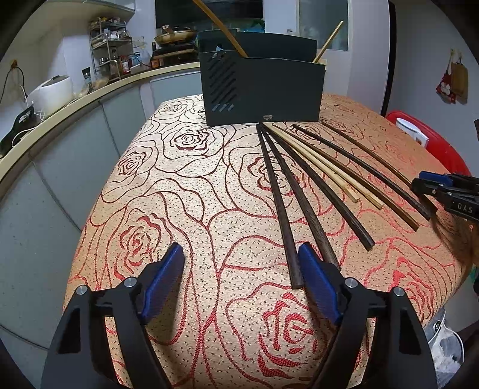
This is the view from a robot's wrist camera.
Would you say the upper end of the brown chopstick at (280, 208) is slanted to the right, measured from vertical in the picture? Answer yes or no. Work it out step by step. Ends: upper (257, 128); lower (298, 288)
Result: No.
